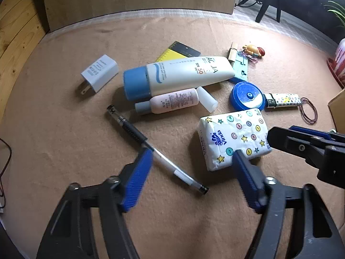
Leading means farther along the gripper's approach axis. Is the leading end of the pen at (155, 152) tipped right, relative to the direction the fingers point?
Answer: no
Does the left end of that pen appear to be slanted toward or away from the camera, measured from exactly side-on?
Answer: away
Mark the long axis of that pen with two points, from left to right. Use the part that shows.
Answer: (108, 105) and (206, 193)
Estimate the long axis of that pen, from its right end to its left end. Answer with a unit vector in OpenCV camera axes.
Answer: x=-0.75, y=-0.63, z=0.18
